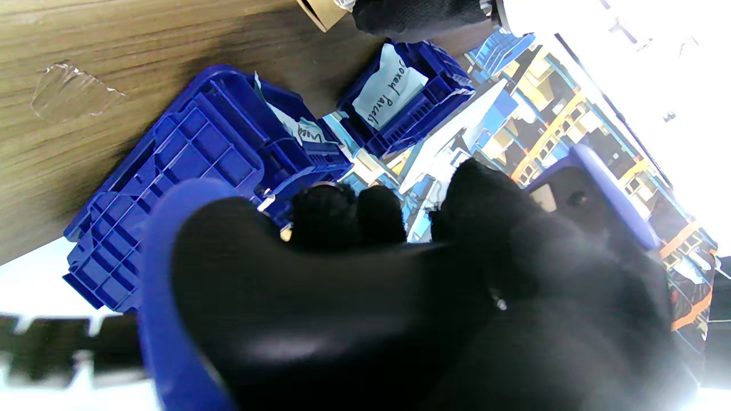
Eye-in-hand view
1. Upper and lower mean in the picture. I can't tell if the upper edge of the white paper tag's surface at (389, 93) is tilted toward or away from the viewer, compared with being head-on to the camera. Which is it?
Toward
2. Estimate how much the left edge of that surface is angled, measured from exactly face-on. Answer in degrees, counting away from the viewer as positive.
20
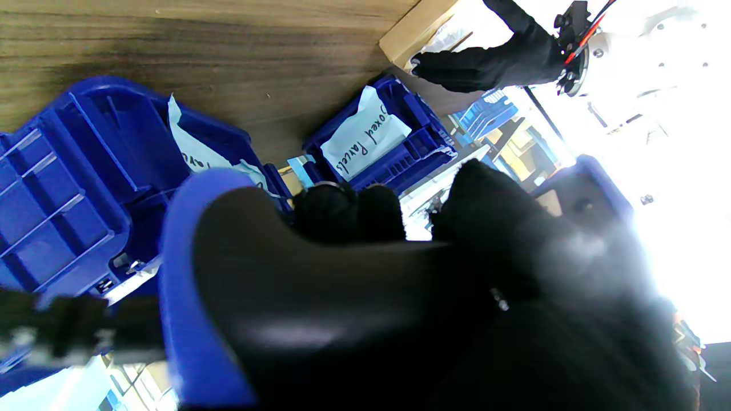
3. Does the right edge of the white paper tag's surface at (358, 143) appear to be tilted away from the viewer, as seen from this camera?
No
